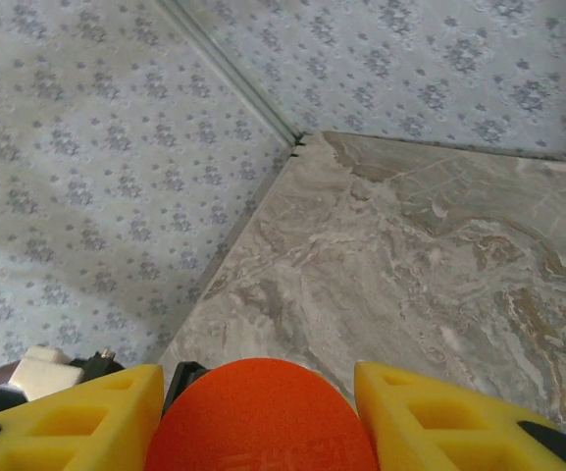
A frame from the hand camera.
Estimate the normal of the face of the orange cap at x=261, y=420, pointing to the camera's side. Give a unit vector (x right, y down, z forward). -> [-0.02, -0.67, -0.74]
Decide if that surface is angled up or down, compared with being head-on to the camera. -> up
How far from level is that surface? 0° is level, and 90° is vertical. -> 34°
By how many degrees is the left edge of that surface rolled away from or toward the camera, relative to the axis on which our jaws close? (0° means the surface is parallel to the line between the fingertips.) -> 3° away from the camera
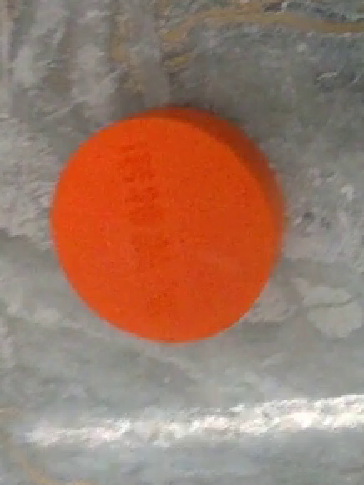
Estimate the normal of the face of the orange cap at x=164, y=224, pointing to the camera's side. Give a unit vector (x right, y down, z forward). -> [-0.26, 0.30, -0.92]
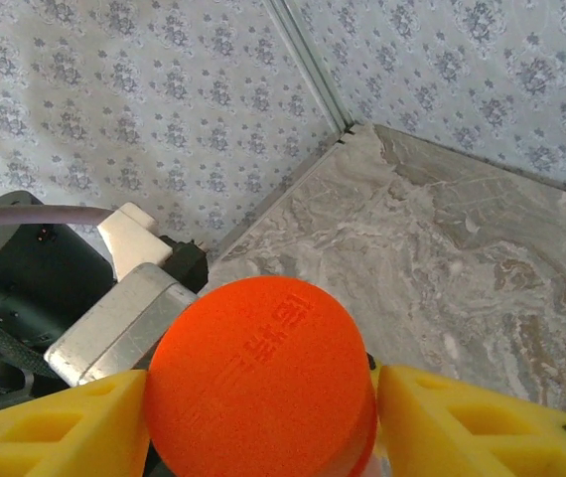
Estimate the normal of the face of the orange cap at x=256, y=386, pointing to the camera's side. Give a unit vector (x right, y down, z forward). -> [-0.06, -0.57, -0.82]
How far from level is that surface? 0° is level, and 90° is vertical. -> 26°
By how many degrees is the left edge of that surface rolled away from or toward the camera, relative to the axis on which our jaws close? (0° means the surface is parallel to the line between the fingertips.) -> 5° away from the camera
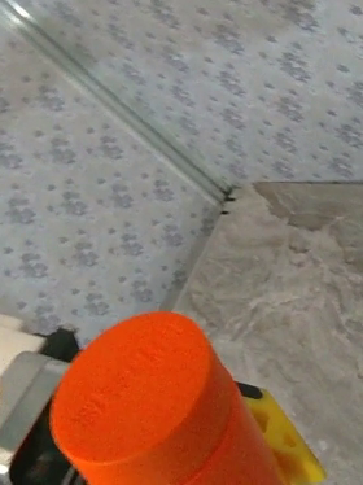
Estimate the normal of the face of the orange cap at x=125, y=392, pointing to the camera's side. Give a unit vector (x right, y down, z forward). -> [-0.29, -0.72, -0.63]
